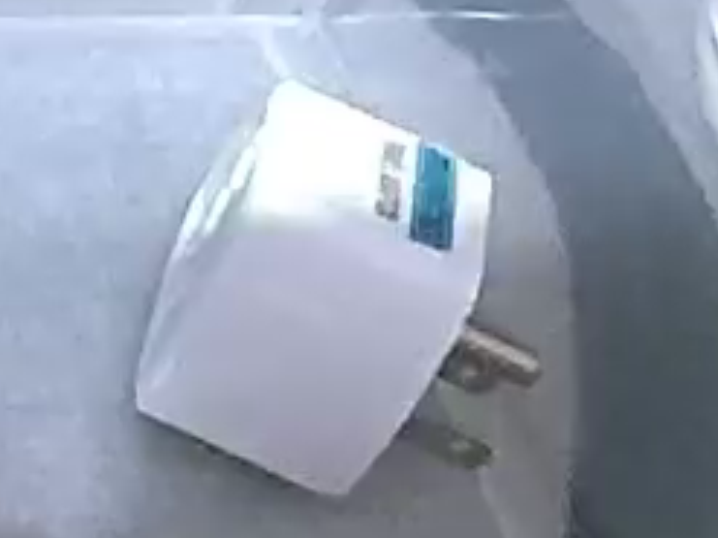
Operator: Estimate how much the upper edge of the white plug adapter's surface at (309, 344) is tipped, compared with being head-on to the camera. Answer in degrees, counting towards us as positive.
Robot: 38
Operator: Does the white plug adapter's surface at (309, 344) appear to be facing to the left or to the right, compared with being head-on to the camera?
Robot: to the left
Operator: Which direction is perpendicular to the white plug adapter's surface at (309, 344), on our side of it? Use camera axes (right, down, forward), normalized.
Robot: x=-0.08, y=0.59, z=-0.81
